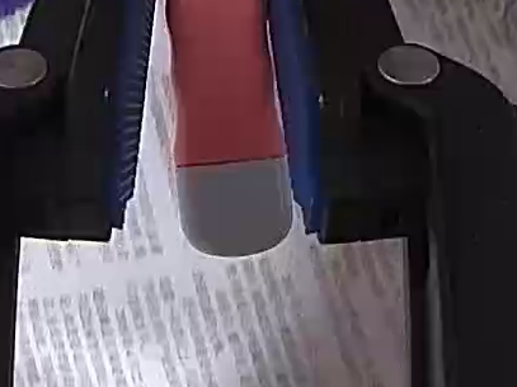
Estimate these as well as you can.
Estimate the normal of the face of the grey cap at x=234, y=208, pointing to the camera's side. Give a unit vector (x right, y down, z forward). [0.05, 0.24, -0.97]
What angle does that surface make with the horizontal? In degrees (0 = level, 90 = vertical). 16°.
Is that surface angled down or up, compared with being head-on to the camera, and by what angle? Down by 15°.
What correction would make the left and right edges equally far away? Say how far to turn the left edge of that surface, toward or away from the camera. Turn it away from the camera by 1°.
